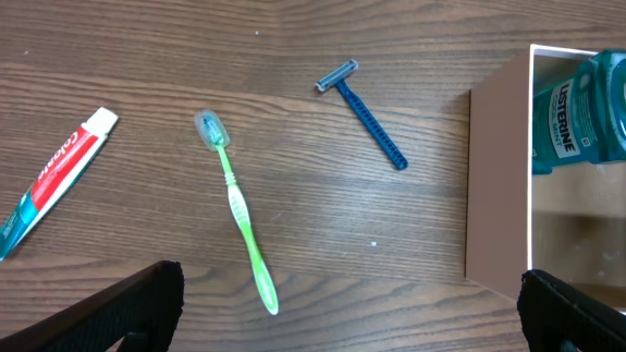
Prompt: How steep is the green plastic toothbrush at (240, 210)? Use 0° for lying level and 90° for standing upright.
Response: 1°

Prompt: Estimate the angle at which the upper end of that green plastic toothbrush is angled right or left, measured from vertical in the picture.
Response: left by 18°

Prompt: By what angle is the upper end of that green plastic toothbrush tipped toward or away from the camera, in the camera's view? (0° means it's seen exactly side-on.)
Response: away from the camera by 3°

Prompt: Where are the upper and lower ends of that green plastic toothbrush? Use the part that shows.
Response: (207, 108) and (274, 314)

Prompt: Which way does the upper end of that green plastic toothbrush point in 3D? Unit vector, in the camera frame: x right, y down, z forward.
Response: [-0.33, -0.94, 0.08]

